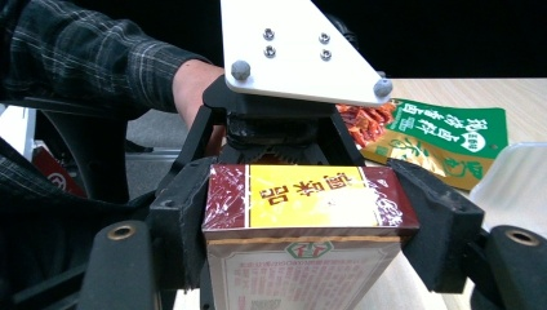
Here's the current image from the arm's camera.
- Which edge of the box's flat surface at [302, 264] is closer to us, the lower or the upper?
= upper
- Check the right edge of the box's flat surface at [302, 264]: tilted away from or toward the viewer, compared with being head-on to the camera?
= away
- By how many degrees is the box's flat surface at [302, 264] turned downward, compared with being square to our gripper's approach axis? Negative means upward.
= 23
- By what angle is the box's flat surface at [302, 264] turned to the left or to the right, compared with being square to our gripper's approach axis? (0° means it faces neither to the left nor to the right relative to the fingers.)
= 6 deg right
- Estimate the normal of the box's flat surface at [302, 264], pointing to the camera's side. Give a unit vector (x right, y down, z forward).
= x=0.09, y=0.66, z=-0.75
